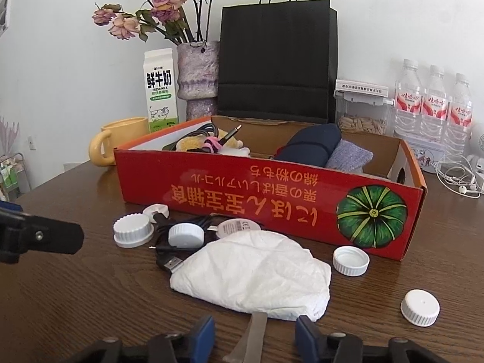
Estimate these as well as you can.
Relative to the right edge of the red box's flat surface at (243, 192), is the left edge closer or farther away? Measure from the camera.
Farther away

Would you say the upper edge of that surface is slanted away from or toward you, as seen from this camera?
Toward

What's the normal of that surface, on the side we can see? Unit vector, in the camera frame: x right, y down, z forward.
(-0.42, 0.38, -0.82)

